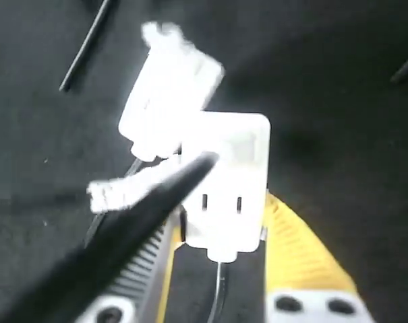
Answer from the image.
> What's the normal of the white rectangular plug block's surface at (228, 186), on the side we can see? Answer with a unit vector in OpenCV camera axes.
[-0.09, 0.26, -0.96]
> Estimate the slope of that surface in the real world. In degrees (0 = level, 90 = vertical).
4°
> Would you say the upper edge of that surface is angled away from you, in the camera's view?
No
